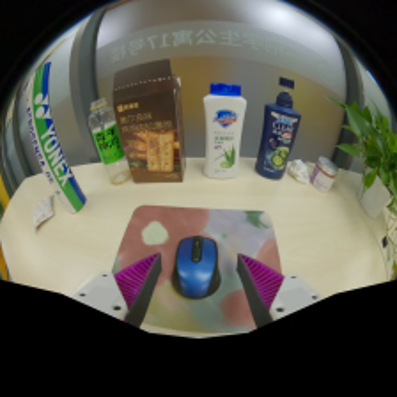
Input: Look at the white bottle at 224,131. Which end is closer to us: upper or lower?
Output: upper
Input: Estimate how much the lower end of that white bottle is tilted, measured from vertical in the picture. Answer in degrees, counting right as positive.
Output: -3
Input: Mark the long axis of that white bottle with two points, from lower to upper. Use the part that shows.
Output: 220,178 and 226,84
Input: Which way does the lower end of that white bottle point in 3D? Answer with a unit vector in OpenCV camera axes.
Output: x=0.02, y=0.72, z=0.69
